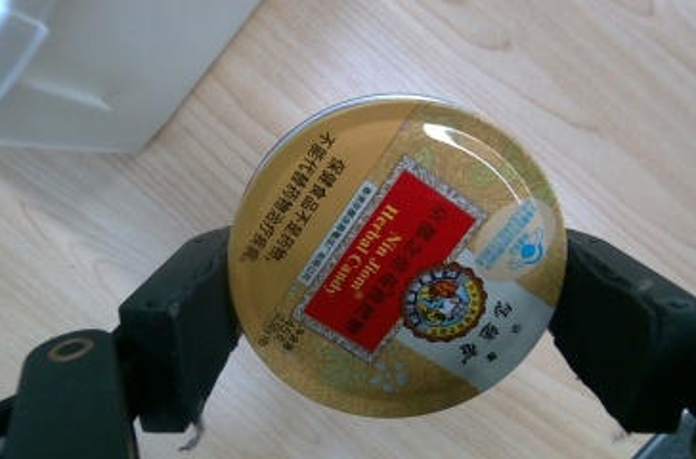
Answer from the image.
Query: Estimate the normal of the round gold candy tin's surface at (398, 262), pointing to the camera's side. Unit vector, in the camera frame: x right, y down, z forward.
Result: x=-0.02, y=0.21, z=-0.98
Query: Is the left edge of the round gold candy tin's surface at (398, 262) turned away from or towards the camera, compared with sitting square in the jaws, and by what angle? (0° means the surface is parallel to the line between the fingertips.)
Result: 0 degrees.
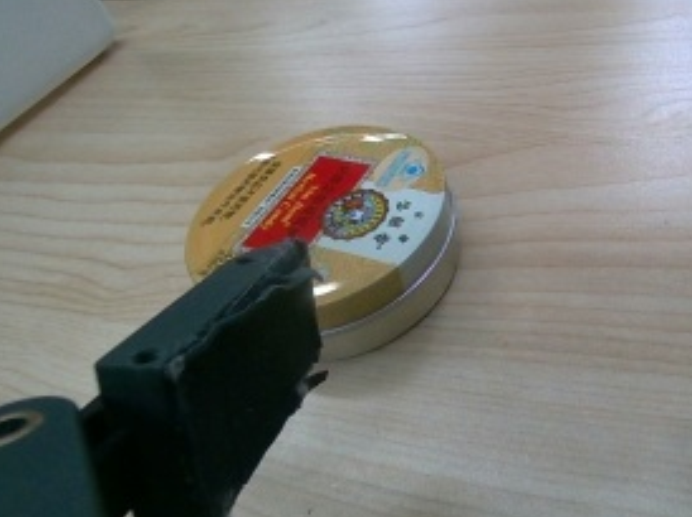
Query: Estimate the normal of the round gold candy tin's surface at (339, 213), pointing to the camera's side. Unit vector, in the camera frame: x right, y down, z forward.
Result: x=-0.33, y=-0.64, z=-0.70
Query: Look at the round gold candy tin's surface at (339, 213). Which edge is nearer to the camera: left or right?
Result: The right edge.
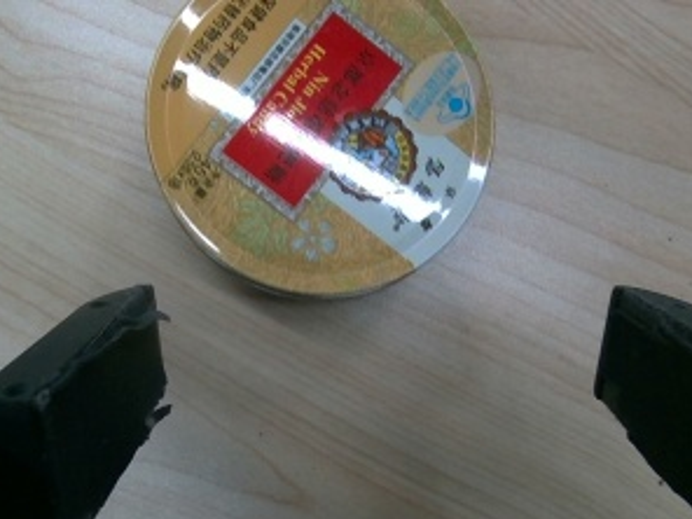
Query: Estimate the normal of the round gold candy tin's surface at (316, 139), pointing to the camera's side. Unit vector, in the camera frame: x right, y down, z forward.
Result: x=0.11, y=-0.06, z=-0.99
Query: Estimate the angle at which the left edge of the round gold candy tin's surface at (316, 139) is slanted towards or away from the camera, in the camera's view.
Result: 4 degrees towards the camera.
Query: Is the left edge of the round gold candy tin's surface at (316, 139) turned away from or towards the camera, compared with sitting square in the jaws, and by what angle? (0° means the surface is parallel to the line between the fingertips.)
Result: 5 degrees towards the camera.
